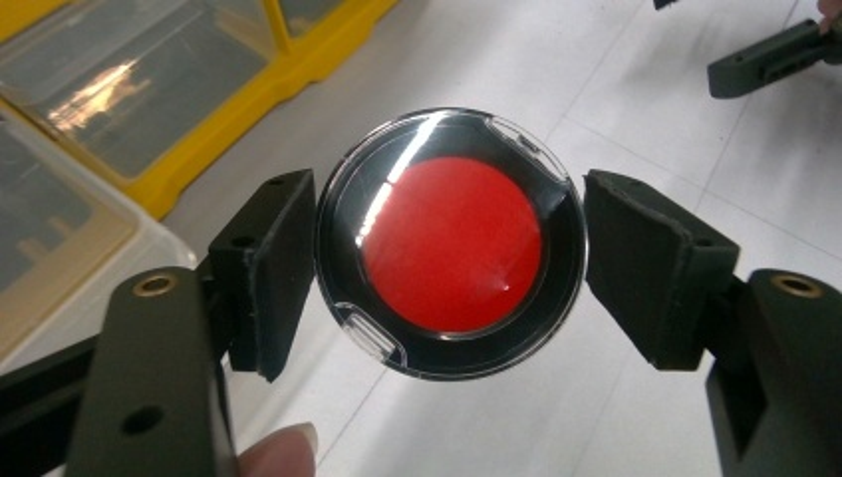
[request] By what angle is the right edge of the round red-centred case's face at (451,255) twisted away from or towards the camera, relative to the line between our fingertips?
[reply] 1° away
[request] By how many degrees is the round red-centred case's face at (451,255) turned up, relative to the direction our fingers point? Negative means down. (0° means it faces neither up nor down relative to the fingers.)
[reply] 26
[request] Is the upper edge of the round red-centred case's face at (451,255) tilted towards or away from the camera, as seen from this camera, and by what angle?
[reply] 6° away
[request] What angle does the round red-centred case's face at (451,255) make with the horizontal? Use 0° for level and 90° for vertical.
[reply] 17°
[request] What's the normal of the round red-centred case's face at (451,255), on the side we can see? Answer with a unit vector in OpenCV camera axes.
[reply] x=0.02, y=-0.14, z=-0.99
